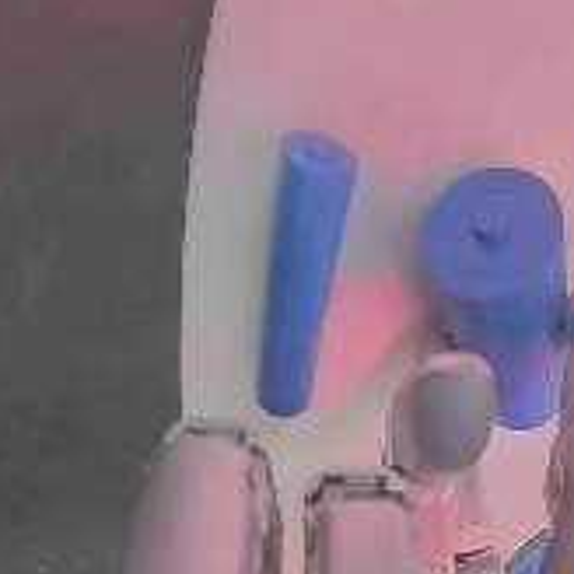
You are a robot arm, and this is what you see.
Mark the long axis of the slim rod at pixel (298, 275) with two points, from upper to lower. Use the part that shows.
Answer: (322, 136) and (282, 415)
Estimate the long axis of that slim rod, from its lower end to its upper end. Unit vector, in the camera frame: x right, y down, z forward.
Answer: [0.12, -0.82, -0.56]
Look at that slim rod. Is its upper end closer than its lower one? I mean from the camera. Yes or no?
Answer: Yes
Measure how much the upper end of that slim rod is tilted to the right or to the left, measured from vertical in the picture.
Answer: 8° to the right
